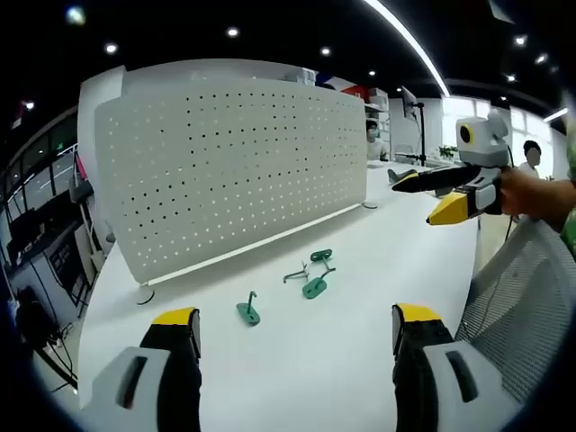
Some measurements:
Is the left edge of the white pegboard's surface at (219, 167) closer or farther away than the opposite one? Closer
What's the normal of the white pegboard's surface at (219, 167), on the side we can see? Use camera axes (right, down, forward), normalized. (0.56, 0.26, -0.78)
